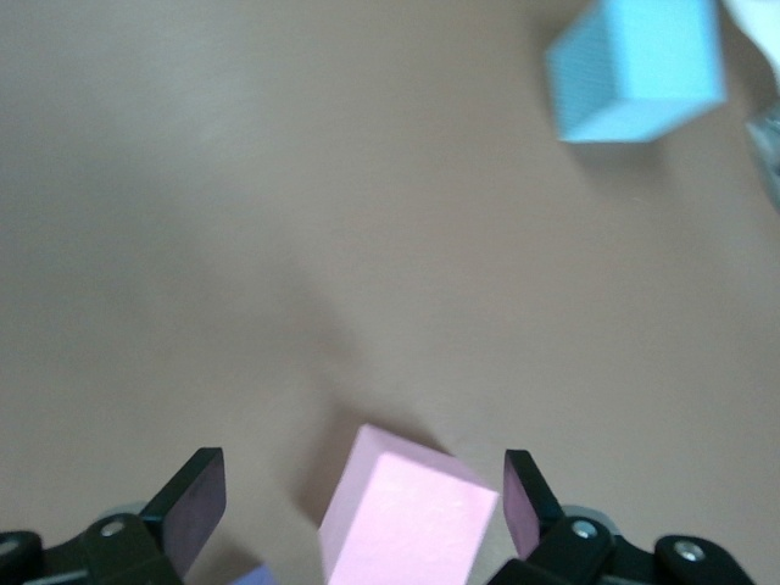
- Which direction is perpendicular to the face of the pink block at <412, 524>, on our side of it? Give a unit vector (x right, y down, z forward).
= [0.20, -0.07, -0.98]
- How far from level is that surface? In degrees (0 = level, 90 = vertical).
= 0°
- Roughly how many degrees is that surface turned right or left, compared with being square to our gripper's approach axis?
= 12° right
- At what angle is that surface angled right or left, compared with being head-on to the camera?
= 15° right
